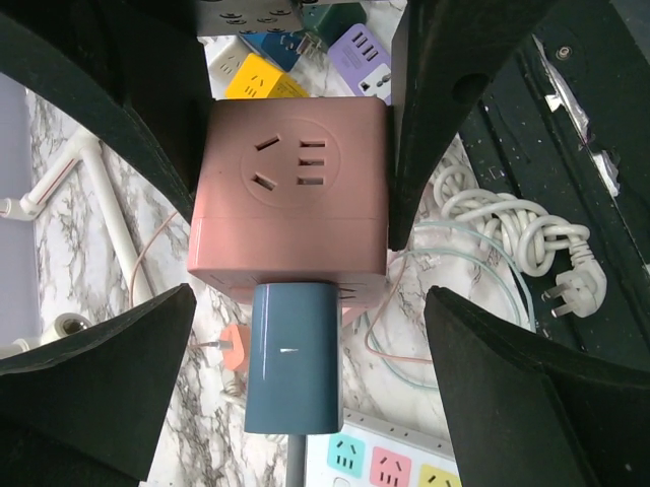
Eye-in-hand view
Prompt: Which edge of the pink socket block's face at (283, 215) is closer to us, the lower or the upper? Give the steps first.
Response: Normal (right, down, forward): [-0.08, -0.29, -0.95]
Result: the lower edge

